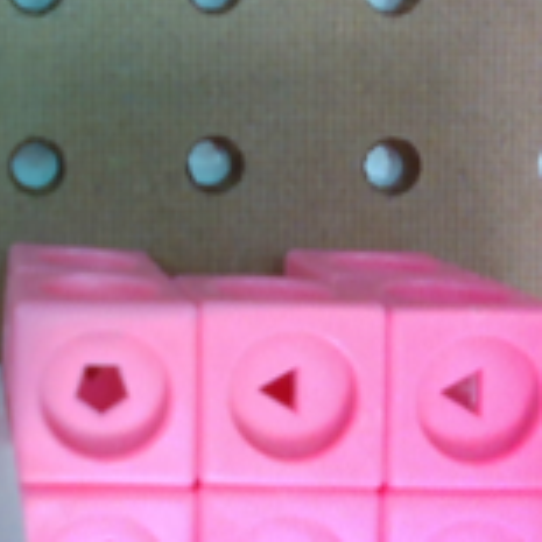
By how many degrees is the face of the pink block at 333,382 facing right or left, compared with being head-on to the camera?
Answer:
19 deg right
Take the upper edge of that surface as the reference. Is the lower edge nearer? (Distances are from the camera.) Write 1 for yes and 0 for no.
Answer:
0
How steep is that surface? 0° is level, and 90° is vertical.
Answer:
4 deg
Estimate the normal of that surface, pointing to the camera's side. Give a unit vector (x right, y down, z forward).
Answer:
x=0.27, y=0.11, z=-0.96
